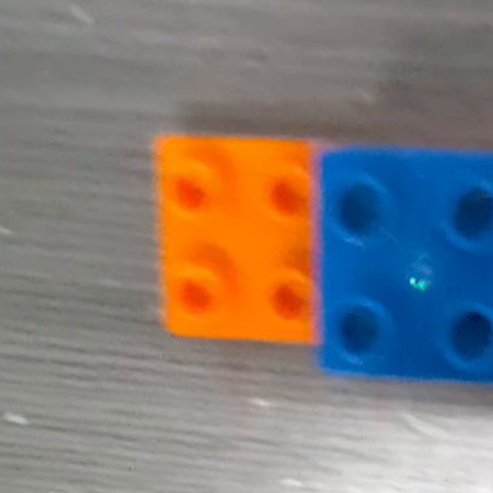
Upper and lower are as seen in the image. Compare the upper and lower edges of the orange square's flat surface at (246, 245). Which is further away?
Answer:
Lower.
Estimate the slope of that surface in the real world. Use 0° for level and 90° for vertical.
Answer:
6°.
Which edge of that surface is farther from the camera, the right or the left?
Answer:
Left.
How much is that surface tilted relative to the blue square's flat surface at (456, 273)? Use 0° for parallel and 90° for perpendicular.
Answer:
6°.
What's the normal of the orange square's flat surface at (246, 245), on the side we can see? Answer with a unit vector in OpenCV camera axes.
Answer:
(-0.28, 0.15, -0.95)
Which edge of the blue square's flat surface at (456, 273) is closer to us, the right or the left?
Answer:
Right.
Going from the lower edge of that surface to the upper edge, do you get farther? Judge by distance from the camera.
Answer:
No.
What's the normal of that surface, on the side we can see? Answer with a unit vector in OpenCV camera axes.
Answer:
(-0.38, 0.14, -0.91)
